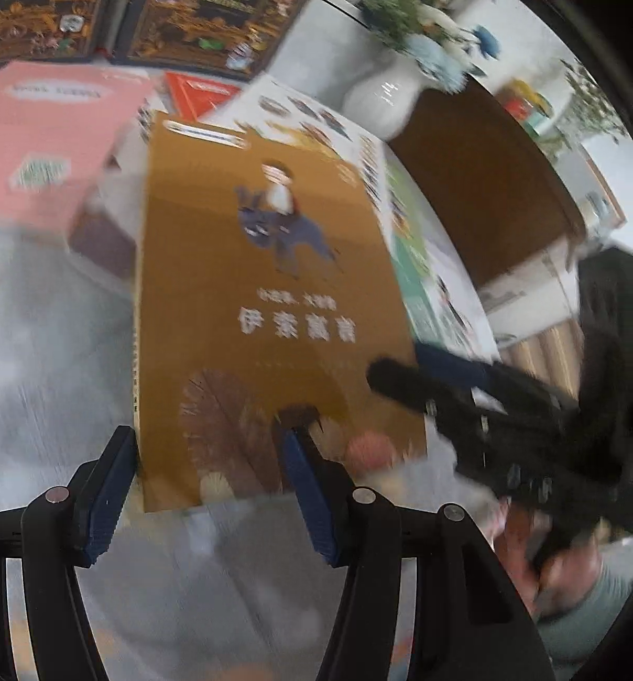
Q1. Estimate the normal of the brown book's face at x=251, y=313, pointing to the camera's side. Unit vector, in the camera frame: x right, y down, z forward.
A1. [0.57, -0.30, -0.76]

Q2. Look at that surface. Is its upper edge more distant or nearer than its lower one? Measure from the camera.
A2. More distant

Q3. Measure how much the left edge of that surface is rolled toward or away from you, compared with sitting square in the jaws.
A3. Toward by 16 deg

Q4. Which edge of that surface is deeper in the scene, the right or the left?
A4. Right

